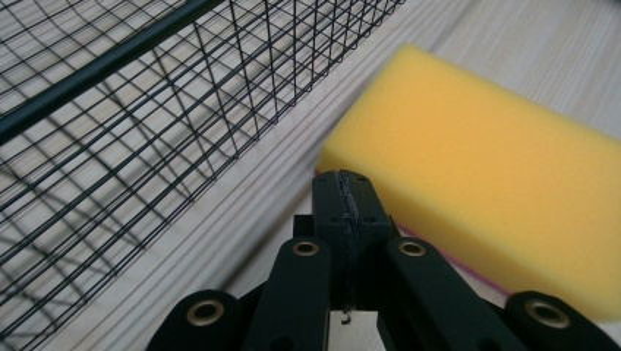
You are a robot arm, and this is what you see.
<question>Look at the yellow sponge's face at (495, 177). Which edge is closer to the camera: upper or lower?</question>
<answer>The lower edge.</answer>
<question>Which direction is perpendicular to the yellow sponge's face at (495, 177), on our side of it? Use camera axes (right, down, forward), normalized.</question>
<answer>(0.02, -0.46, -0.89)</answer>
